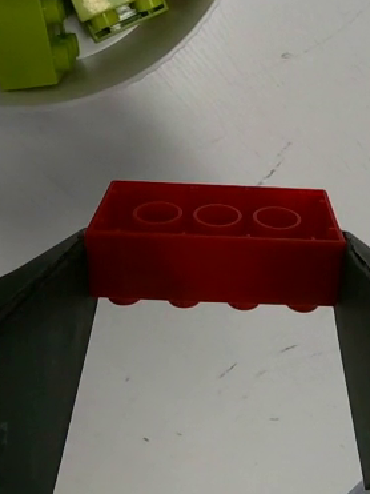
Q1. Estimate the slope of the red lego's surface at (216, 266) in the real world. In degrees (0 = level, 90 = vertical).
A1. 20 degrees.

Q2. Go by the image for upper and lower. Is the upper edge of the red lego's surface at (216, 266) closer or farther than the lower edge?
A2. Closer.

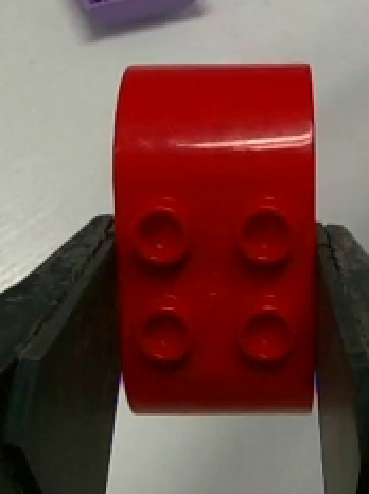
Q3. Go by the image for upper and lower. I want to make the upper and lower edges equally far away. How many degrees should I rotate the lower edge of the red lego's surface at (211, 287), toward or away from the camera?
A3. Turn it 20 degrees toward the camera.

